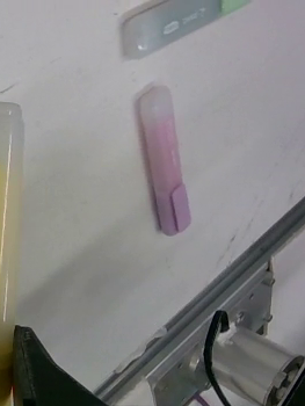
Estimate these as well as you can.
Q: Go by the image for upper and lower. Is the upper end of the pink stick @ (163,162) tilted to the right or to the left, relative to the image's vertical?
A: left
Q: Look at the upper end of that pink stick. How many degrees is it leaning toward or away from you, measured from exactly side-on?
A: toward by 27 degrees
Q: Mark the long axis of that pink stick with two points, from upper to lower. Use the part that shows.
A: (151,86) and (175,235)
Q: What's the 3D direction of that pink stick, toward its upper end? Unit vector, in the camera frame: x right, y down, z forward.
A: x=-0.17, y=-0.84, z=-0.51
